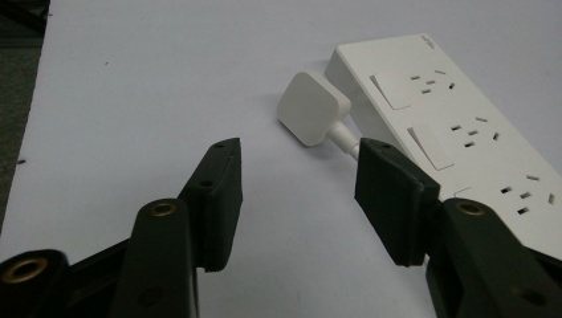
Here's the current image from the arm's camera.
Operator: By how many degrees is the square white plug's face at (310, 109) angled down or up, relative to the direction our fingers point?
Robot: 0°
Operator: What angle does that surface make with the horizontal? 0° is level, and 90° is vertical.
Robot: 64°
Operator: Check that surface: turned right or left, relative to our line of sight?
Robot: left
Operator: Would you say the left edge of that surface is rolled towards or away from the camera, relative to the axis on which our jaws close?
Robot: away from the camera
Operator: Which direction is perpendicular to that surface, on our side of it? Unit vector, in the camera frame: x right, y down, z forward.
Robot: x=-0.61, y=0.24, z=-0.75
